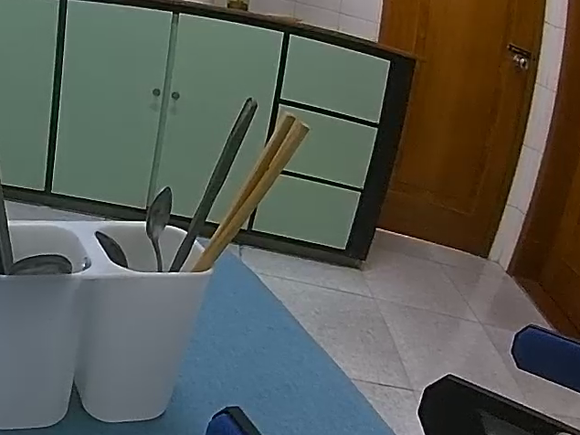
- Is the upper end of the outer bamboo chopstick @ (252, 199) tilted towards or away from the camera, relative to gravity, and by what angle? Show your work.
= Ends: upper (305, 124); lower (196, 272)
Axis, lower to upper (right, down, forward): x=0.61, y=-0.72, z=-0.33
Up: x=0.27, y=-0.91, z=-0.32
Result: 4° towards
